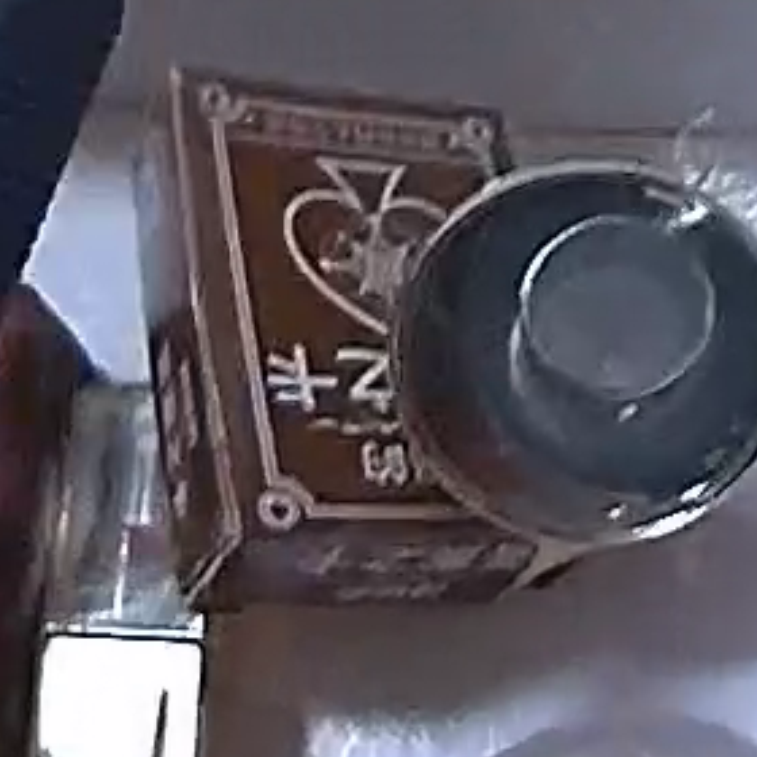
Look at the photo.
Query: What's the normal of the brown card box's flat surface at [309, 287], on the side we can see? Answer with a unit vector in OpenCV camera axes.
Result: x=0.26, y=-0.48, z=-0.84
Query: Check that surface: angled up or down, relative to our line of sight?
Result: up
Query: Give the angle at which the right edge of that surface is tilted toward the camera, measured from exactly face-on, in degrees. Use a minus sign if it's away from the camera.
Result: -16
